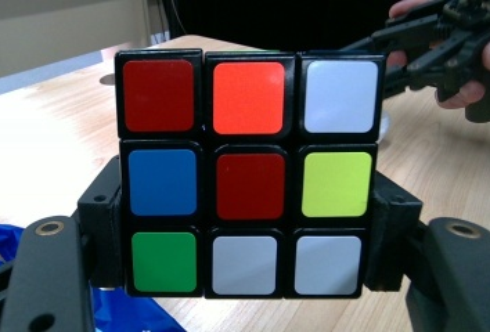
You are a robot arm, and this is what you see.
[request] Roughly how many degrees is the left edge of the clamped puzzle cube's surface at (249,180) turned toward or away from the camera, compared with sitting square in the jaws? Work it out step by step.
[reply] Normal (right, down, forward): [0.11, 0.19, -0.98]
Line between the fingertips: [0.99, 0.00, 0.14]
Result: Away by 2°.
